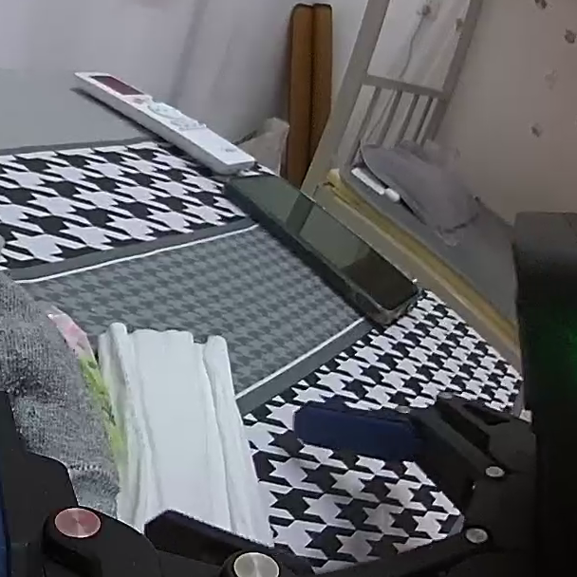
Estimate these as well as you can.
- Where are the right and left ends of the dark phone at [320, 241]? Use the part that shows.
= [404, 315] and [232, 172]
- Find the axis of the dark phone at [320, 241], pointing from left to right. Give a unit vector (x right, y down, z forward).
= x=0.71, y=0.61, z=-0.34
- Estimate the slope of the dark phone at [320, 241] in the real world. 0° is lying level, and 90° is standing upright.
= 0°
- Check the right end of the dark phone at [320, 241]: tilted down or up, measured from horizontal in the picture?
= Down
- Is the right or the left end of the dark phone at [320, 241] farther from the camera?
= The left end
